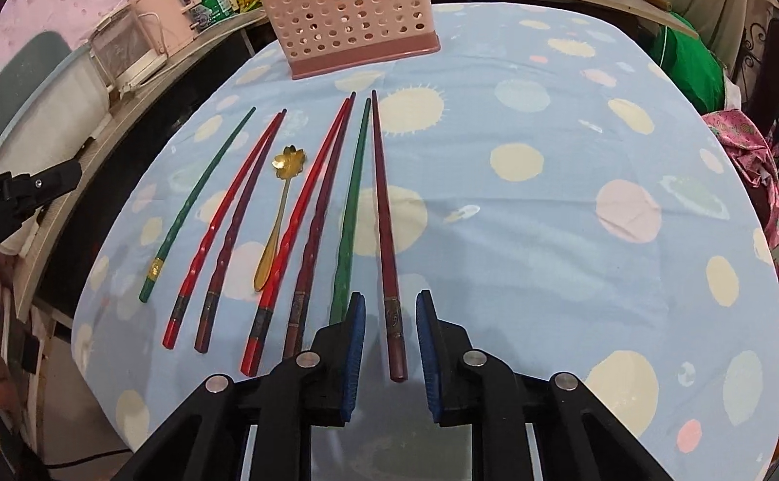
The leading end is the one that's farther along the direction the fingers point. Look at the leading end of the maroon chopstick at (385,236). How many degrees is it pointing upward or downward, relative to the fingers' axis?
Up by 40°
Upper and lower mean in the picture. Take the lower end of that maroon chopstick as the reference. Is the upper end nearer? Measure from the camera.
No
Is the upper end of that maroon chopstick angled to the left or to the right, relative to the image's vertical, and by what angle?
Left by 5°
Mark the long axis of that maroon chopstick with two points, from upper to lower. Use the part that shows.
(373,90) and (399,382)
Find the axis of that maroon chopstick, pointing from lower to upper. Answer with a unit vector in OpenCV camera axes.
(-0.08, -0.84, 0.54)
